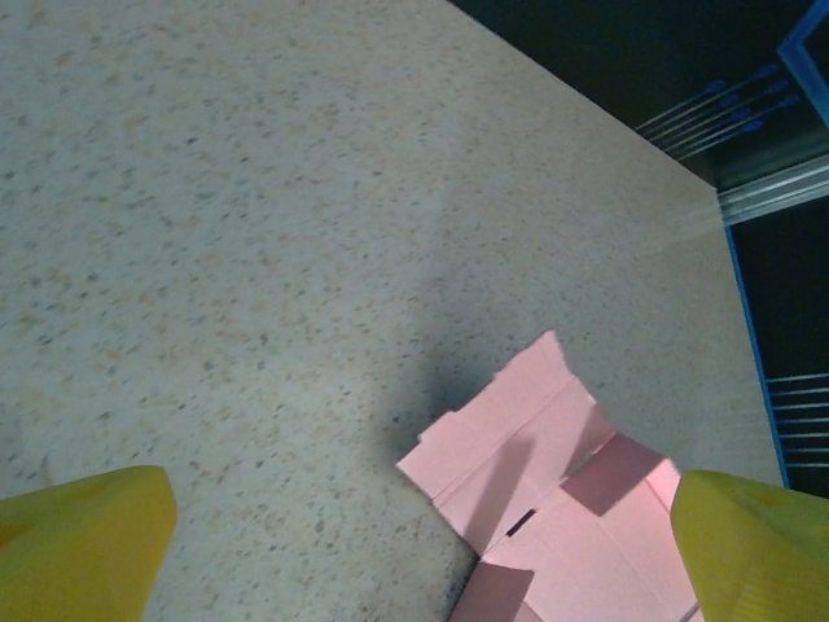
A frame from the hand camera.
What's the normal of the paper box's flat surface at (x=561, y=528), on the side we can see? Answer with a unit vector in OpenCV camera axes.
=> (0.23, 0.17, -0.96)
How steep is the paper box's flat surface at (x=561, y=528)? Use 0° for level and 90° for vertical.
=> 36°.
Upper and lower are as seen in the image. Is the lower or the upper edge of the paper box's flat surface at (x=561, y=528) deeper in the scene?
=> Lower.
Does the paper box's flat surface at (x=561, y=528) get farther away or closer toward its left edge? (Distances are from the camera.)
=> Closer.
